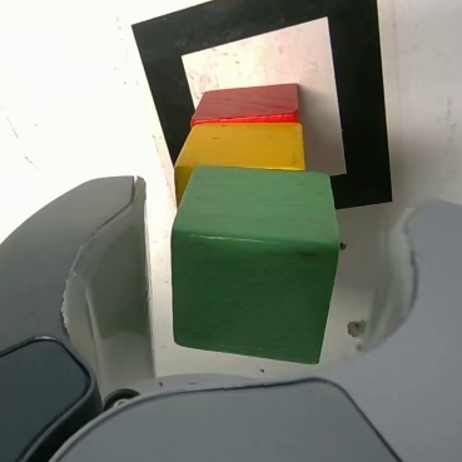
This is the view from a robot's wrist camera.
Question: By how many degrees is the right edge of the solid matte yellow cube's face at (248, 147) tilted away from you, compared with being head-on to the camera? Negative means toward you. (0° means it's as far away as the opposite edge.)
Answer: -4

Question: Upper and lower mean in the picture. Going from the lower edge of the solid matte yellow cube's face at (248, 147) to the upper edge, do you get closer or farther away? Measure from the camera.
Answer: farther away

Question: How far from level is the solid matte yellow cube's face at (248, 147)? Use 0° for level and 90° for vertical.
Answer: 88°

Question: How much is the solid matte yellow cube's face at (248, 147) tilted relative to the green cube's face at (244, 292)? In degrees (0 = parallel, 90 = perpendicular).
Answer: 79°

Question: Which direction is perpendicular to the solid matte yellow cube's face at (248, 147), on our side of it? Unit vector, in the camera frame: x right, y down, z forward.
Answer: x=-0.03, y=-0.83, z=-0.55

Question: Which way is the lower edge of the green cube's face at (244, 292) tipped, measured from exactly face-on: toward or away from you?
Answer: away

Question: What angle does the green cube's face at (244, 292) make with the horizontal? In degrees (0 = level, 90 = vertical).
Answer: 9°

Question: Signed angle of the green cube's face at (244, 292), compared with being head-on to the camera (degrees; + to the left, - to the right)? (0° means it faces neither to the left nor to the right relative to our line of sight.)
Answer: 6

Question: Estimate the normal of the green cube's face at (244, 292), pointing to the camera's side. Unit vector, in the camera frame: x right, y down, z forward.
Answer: x=-0.11, y=0.38, z=-0.92

